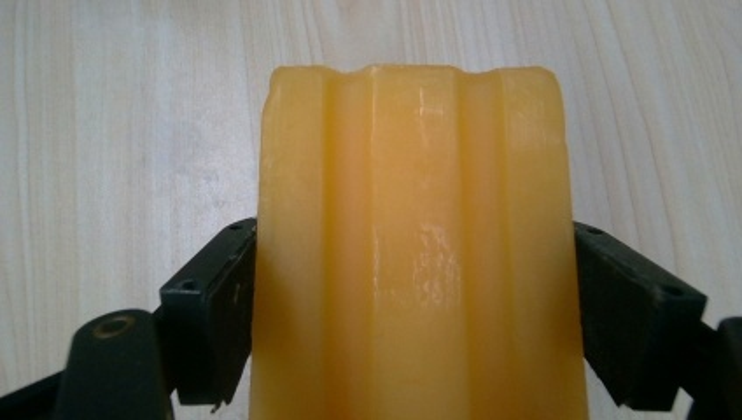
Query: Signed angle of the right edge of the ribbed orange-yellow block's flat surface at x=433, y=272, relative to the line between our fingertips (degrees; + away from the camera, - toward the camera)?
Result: 5
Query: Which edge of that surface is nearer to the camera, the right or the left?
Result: the left edge
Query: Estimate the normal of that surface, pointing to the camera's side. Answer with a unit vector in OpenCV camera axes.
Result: x=0.10, y=-0.05, z=-0.99
